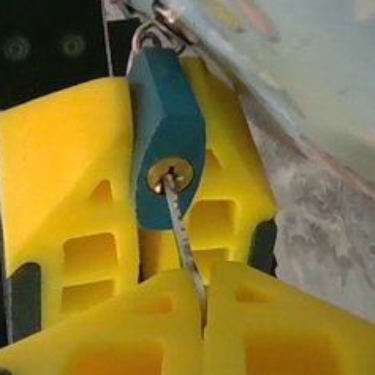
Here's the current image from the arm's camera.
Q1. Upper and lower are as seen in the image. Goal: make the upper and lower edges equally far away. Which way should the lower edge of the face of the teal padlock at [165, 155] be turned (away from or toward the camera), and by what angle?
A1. Turn it 35 deg toward the camera

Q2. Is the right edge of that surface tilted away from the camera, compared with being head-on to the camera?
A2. Yep

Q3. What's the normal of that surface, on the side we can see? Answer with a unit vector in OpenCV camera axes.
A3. (0.15, 0.61, -0.78)

